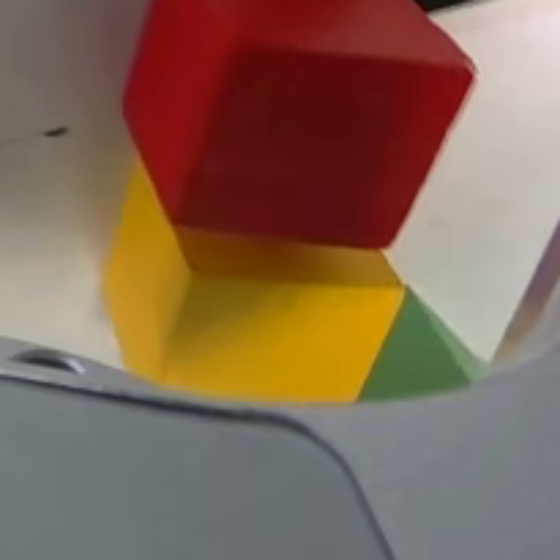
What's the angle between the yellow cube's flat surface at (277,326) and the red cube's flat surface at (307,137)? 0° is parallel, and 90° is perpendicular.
5 degrees
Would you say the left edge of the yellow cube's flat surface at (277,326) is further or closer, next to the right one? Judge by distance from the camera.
Closer
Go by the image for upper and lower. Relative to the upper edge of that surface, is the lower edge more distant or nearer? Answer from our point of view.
More distant
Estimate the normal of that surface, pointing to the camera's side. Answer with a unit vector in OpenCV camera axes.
[0.25, 0.71, -0.66]
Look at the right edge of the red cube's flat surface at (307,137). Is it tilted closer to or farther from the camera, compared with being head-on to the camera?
Farther from the camera
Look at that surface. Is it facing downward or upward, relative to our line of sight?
Downward
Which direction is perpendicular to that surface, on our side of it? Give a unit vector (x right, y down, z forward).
[0.23, 0.65, -0.73]
